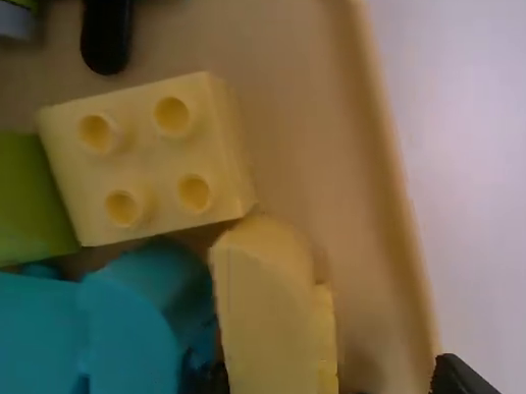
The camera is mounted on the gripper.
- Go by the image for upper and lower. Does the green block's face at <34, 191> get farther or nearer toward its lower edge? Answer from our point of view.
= nearer
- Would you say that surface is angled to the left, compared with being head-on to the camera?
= no
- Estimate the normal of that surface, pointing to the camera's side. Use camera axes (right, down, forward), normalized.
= (0.93, -0.16, -0.32)
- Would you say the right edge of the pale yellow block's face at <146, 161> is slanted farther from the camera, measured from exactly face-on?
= no
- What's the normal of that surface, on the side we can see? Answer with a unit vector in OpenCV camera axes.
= (-0.28, 0.16, -0.95)
